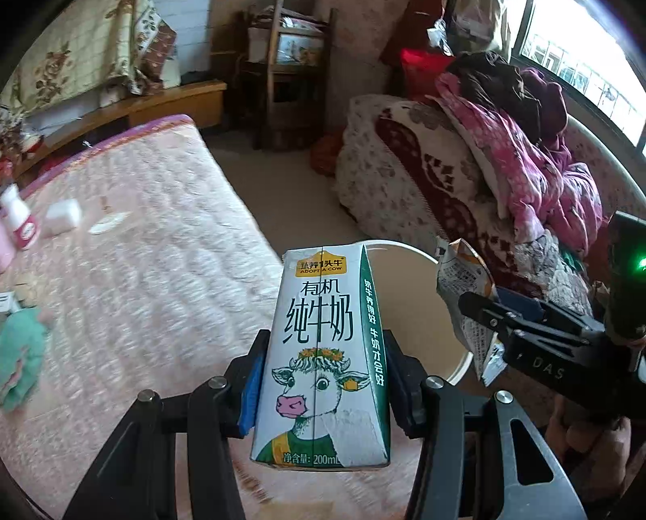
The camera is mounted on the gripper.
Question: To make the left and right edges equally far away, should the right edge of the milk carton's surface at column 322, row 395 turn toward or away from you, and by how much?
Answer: Turn it away from me by 8°.

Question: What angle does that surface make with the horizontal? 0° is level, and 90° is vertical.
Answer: 20°.

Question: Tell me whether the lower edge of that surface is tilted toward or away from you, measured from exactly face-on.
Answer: Toward me.

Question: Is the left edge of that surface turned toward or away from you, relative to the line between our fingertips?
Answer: Away from me.

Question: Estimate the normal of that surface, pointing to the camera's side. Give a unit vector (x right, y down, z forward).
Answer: x=-0.13, y=-0.75, z=-0.65

